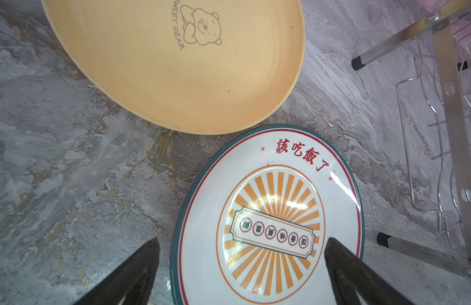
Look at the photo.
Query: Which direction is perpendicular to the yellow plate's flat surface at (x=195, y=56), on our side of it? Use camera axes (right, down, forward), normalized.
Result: (0.32, -0.04, -0.95)
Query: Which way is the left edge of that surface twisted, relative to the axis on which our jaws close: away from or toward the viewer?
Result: Toward the viewer.
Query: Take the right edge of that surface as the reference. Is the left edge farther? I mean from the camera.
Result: No.
